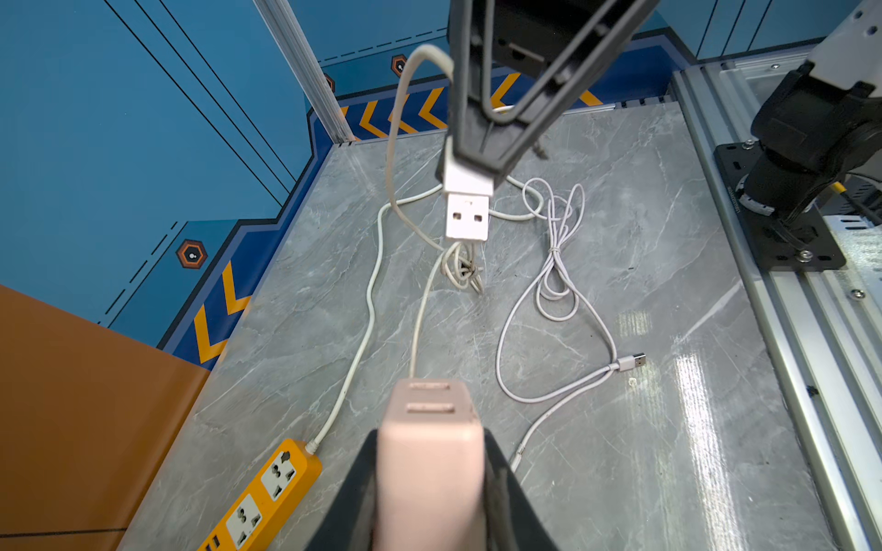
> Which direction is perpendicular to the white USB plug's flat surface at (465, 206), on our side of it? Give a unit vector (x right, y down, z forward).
[0.10, 0.08, -0.99]
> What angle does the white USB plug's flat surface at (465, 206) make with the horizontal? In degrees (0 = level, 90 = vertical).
43°
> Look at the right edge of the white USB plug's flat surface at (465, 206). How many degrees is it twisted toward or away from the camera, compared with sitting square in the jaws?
Away by 4°
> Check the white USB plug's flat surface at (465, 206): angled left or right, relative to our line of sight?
Right
